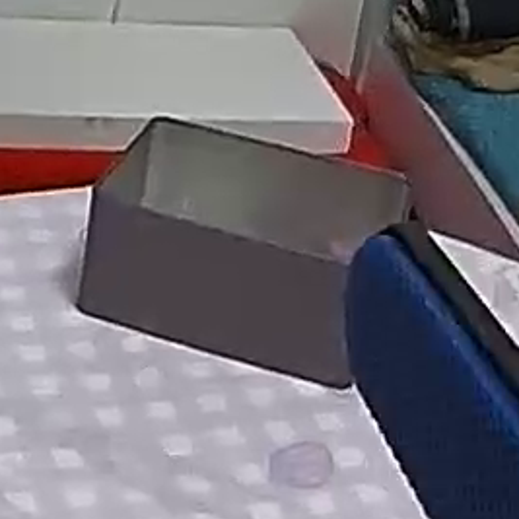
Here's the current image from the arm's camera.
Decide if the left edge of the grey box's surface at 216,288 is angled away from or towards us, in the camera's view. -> Away
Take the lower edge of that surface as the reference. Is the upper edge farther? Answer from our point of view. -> No
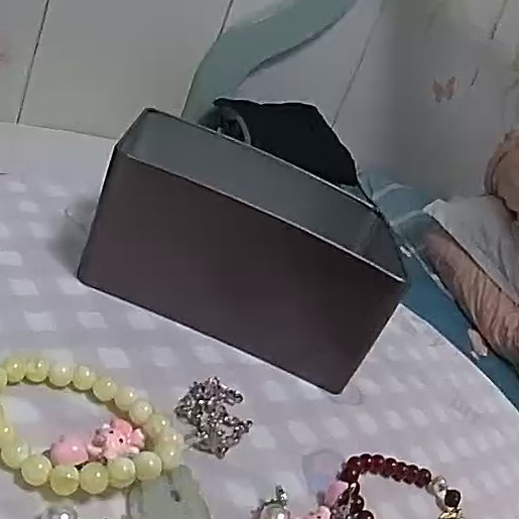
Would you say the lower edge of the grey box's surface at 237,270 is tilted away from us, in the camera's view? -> Yes
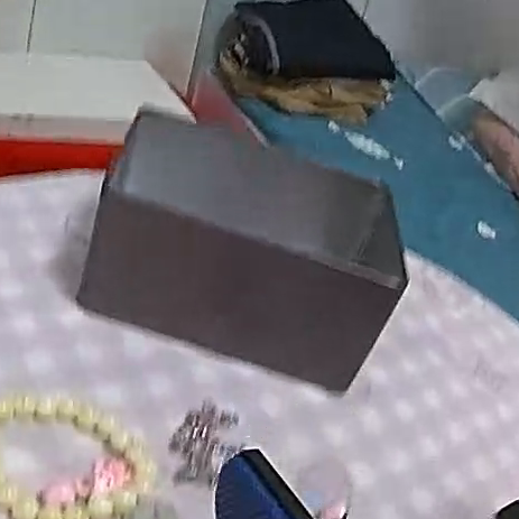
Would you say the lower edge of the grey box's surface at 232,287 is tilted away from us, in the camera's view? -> Yes
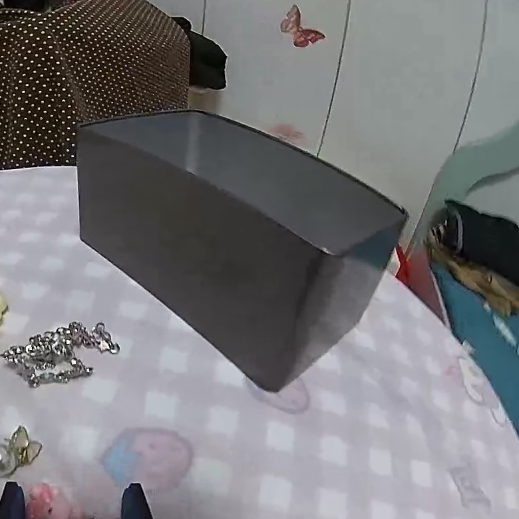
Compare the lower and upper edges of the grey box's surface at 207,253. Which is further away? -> Lower
